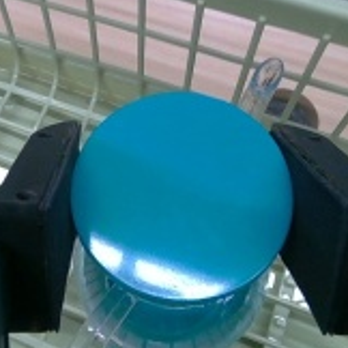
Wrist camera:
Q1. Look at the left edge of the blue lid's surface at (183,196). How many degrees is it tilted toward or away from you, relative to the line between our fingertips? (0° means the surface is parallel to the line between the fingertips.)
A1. 2 degrees away from me

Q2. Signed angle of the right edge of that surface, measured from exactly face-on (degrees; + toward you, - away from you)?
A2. -5

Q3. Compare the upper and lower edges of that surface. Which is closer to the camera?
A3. the lower edge

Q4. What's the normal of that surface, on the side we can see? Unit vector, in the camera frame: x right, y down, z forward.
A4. (0.06, -0.42, -0.90)

